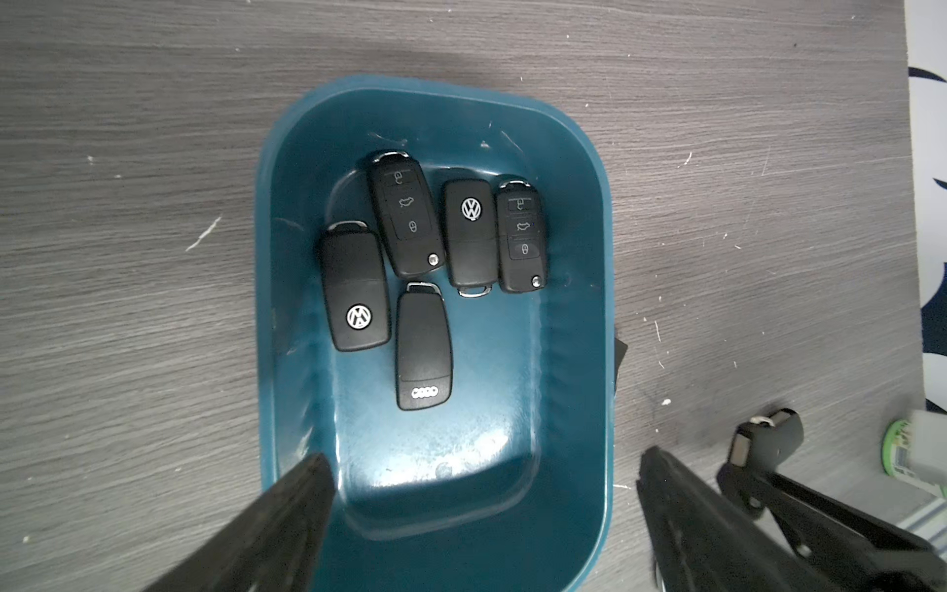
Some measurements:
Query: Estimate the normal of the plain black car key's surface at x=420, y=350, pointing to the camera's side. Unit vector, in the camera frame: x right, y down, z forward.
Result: [0.28, 0.01, -0.96]
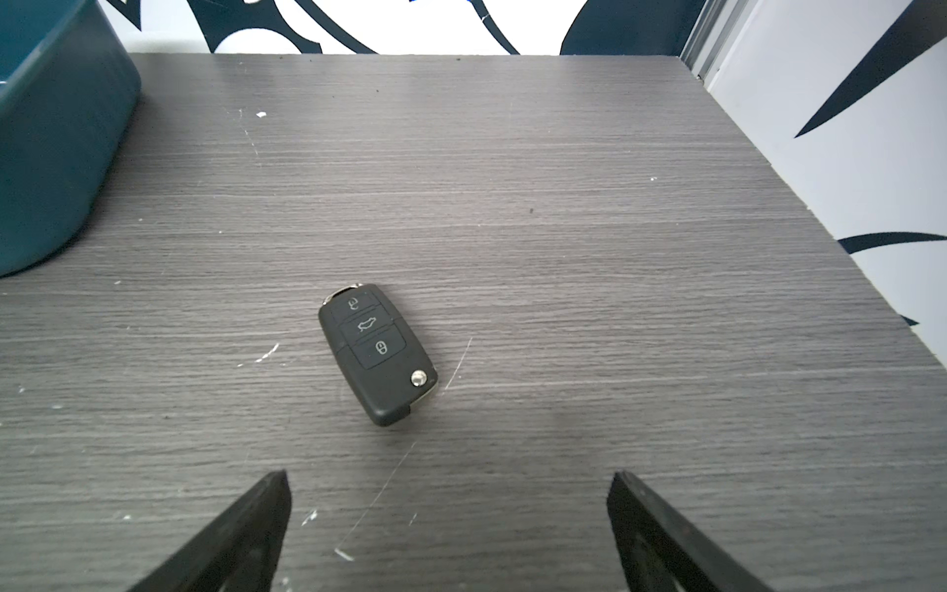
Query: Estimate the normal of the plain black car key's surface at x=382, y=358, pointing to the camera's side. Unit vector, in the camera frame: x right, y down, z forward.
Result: [0.05, -0.56, -0.83]
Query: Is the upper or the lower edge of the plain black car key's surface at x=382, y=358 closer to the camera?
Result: the lower edge
